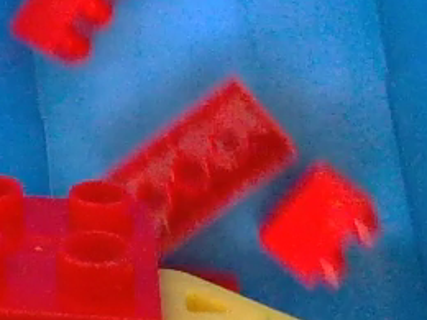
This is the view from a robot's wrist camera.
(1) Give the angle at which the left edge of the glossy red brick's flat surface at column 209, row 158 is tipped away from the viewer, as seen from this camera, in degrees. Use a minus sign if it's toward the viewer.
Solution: 7
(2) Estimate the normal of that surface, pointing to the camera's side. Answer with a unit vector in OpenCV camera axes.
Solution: (-0.12, -0.01, -0.99)
